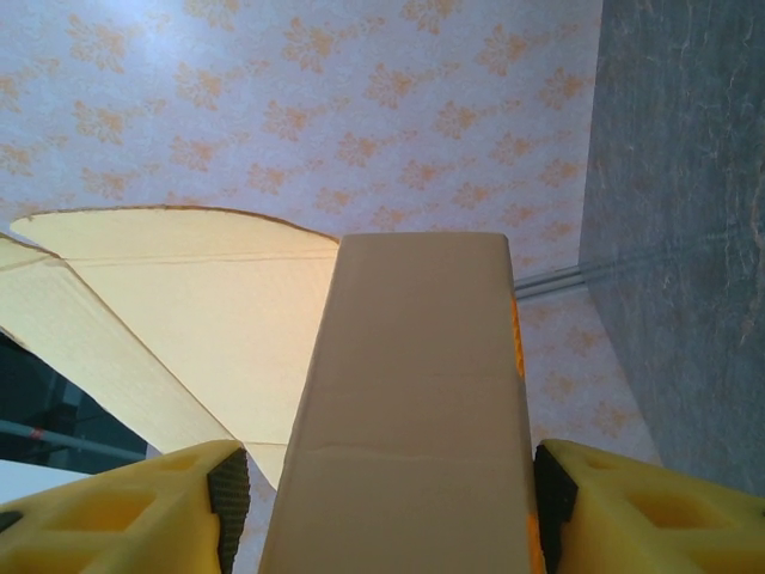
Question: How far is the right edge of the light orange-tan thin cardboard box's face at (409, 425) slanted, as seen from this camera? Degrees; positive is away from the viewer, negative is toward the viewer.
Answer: -5

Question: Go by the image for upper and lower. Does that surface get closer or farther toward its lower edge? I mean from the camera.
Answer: Closer

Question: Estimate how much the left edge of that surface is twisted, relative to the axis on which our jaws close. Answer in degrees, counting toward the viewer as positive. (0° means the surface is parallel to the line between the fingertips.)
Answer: -7

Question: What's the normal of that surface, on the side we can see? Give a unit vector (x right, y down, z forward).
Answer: x=-0.13, y=-0.65, z=-0.75

